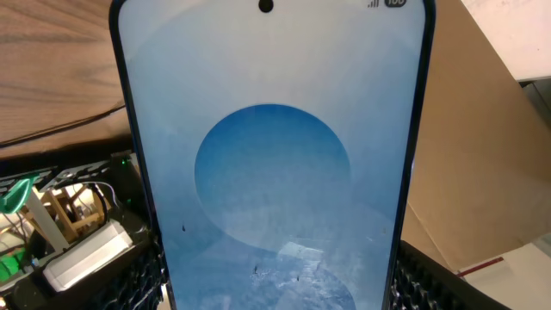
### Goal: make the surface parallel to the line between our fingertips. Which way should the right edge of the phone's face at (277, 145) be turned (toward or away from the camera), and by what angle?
Turn it away from the camera by 3 deg.

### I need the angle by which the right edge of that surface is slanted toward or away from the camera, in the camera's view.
Toward the camera by 3 deg.

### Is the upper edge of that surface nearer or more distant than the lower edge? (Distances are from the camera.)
Nearer.

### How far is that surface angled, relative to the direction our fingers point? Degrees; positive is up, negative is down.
6

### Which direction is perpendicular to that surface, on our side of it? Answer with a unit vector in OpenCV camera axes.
[-0.06, 0.34, -0.94]

